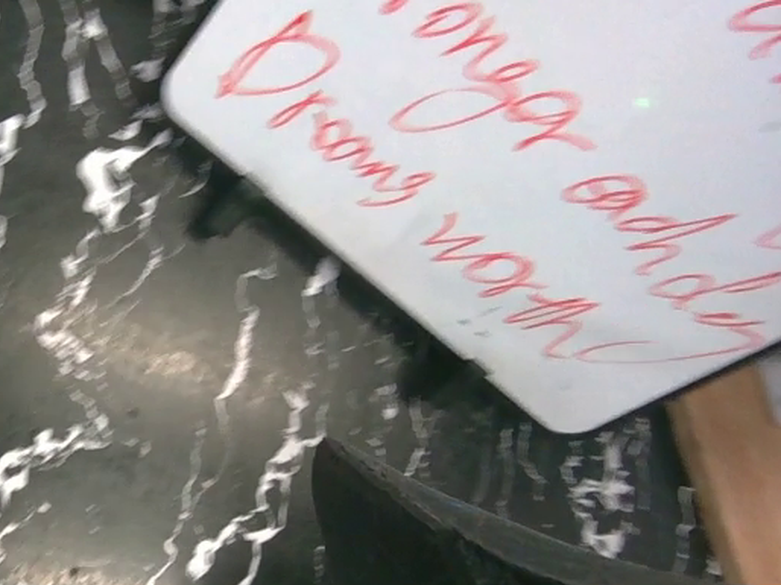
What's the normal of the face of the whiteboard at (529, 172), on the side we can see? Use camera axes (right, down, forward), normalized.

(0.05, 0.52, -0.85)

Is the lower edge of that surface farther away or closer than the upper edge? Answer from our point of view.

Farther away.

